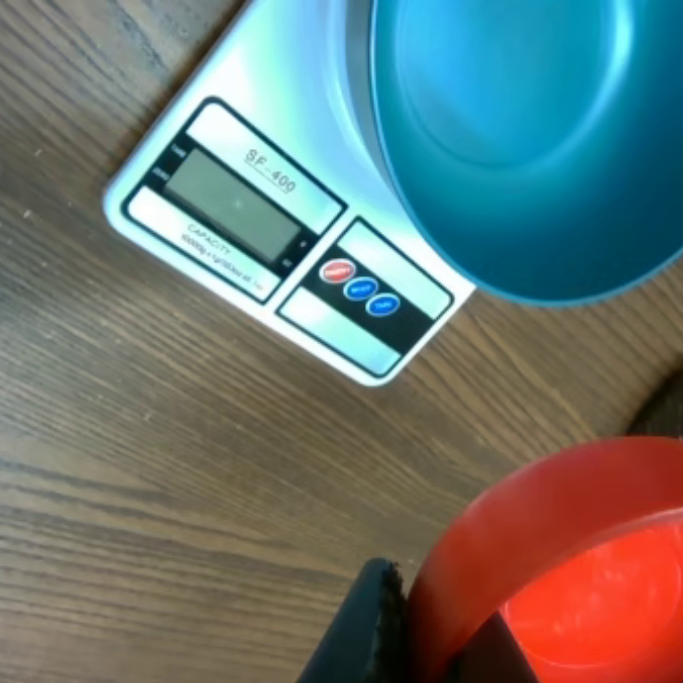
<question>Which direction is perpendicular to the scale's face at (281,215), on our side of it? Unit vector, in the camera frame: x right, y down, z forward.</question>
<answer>x=0.28, y=0.48, z=-0.83</answer>
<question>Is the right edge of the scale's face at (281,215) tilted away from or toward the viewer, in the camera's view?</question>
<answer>Away from the viewer</answer>
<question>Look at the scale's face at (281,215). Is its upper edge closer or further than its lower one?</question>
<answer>Closer</answer>
